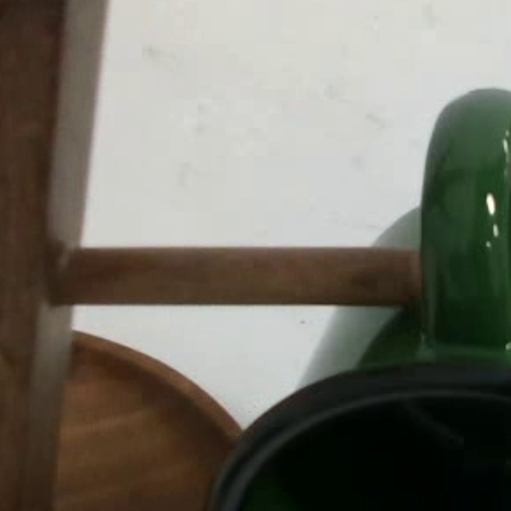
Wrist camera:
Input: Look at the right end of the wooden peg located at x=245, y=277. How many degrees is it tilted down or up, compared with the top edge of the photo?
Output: down by 1 degree
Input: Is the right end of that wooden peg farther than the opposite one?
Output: no
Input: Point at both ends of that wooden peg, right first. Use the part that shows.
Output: x=420, y=281 and x=50, y=272
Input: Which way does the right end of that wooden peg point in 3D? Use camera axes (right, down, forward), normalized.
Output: (0.93, 0.00, -0.36)
